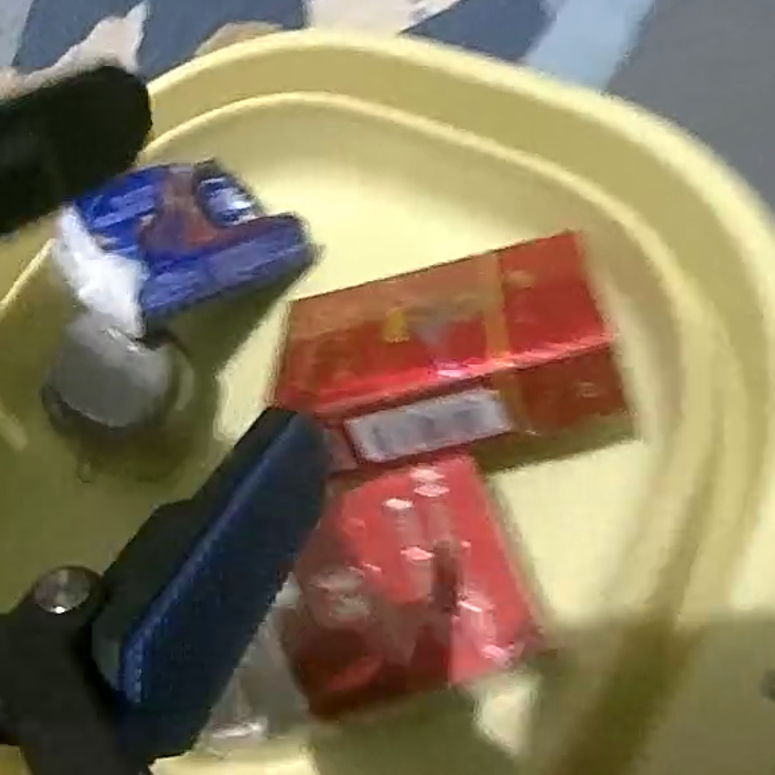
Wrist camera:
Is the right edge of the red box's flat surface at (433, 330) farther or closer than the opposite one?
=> closer
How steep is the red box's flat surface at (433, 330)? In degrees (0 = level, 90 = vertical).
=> 19 degrees
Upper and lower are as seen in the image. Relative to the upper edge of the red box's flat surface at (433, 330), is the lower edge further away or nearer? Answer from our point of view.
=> nearer
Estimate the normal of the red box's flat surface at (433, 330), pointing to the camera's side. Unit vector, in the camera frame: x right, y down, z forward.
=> (-0.32, -0.69, -0.65)
